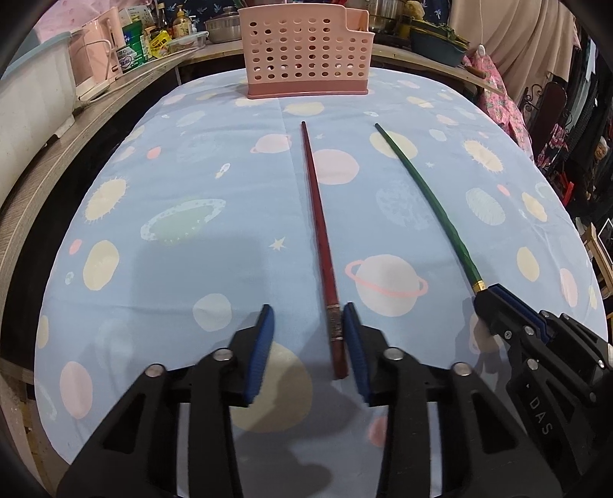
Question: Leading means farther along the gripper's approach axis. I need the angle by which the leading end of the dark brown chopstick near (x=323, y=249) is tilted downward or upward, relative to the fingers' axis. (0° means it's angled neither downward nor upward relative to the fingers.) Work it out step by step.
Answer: Ends: upper (x=303, y=121); lower (x=341, y=378)
Axis, lower to upper (right, down, forward): (-0.09, -0.85, 0.52)
Fingers: (-0.01, -0.27, 0.96)
Result: Upward by 43°.

